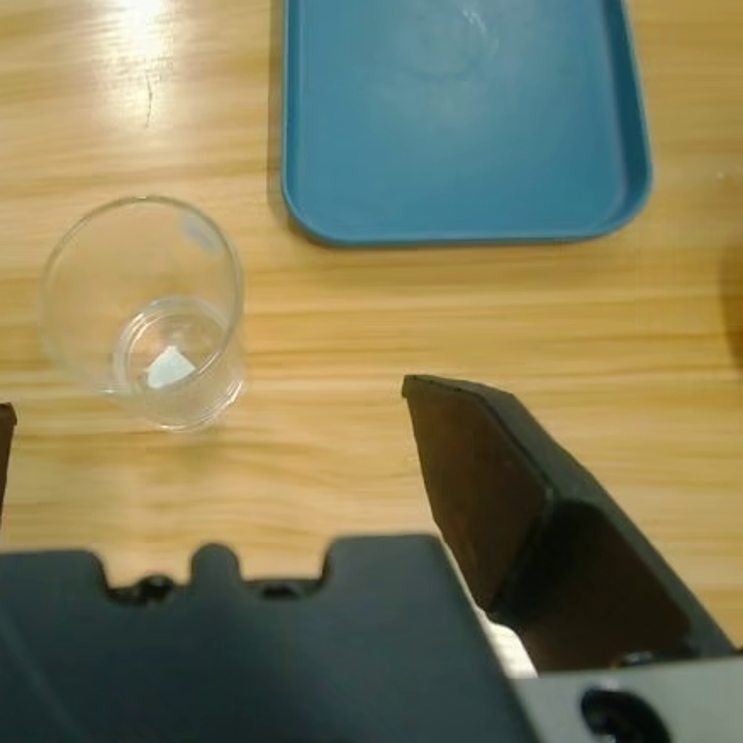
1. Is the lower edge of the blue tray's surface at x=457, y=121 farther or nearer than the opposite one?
Nearer.
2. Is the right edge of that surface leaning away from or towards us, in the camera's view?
Away.
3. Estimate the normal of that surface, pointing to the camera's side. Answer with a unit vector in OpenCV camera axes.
x=0.17, y=-0.26, z=-0.95
